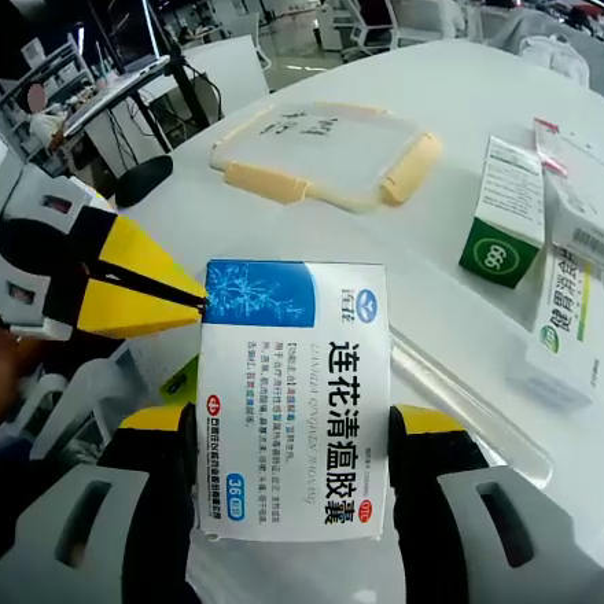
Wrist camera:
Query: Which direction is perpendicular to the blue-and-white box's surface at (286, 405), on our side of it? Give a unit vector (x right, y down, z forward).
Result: [0.06, -0.30, -0.95]
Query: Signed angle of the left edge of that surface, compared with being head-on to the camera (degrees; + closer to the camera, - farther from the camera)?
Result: 0
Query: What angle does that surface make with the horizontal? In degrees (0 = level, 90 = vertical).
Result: 19°
